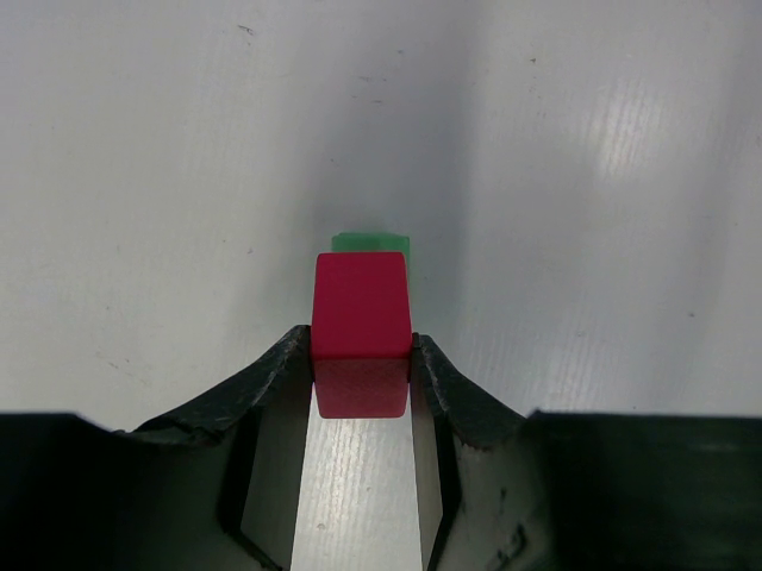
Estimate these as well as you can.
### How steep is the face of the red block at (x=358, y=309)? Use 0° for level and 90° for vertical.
45 deg

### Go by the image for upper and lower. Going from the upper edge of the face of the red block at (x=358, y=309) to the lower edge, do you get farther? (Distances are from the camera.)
No

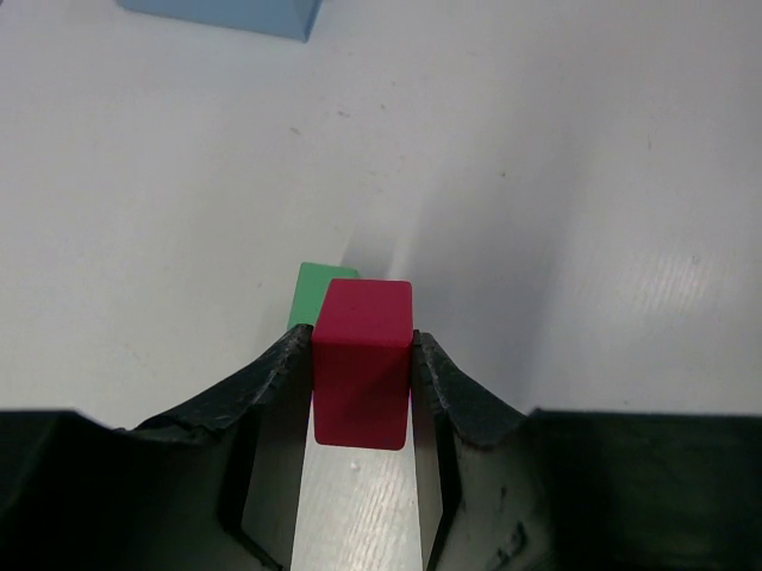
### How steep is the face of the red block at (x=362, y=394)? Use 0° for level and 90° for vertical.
40 deg

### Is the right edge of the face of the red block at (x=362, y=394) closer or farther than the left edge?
Closer

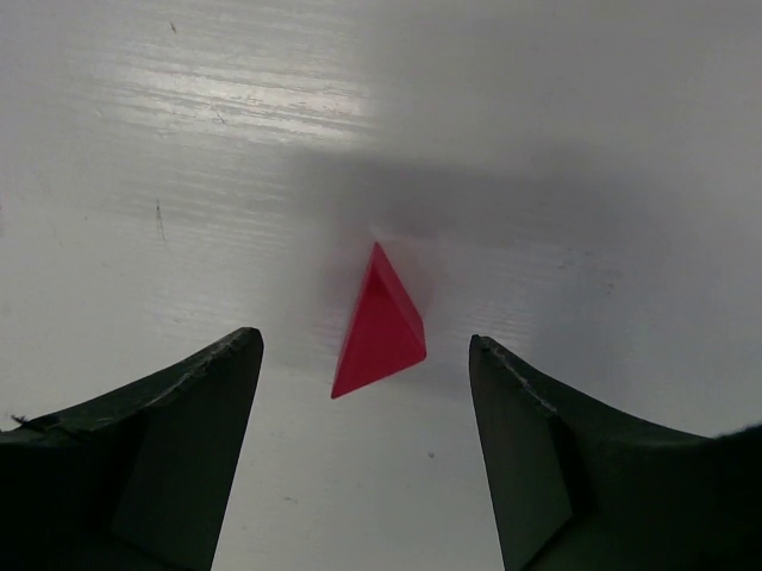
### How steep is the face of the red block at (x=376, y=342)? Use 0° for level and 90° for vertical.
6 deg

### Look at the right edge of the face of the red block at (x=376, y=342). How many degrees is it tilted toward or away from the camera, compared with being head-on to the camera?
Toward by 7 deg

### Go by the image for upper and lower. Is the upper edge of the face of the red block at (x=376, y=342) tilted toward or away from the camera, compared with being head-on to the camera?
Toward

